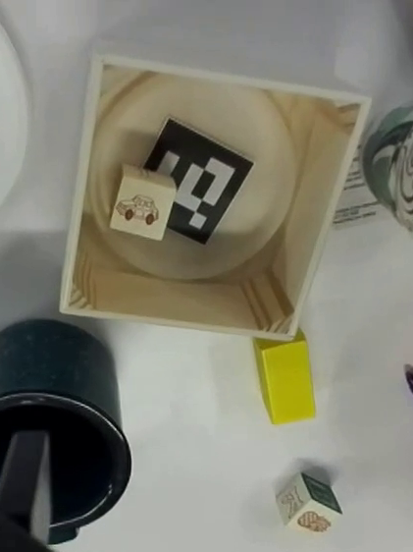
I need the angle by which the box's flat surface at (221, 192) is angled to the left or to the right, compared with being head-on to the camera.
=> right by 9°
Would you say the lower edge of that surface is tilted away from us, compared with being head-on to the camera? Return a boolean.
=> true
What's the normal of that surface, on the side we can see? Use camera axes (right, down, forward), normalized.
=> [0.13, 0.40, -0.91]
